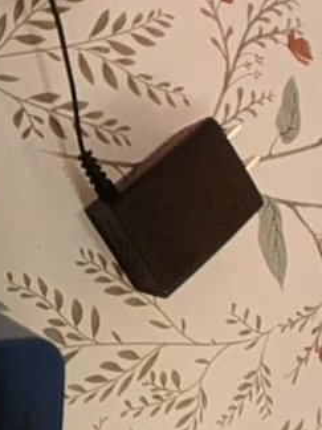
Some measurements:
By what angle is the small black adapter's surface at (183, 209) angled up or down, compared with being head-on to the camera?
Up by 3°

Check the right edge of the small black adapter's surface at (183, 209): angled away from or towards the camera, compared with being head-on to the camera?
Away from the camera

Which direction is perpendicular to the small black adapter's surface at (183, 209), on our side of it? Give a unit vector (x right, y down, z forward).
(0.45, -0.03, -0.89)

